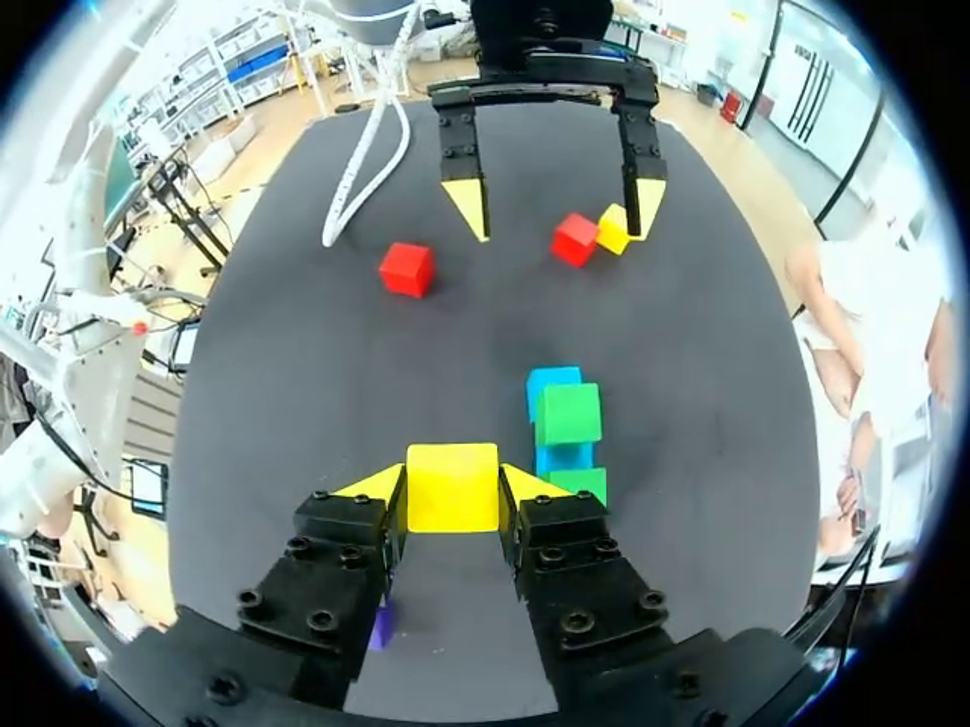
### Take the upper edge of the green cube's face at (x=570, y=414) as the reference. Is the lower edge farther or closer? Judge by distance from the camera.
Closer.

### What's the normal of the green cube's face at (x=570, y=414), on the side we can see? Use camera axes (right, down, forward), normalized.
[0.00, -0.34, -0.94]

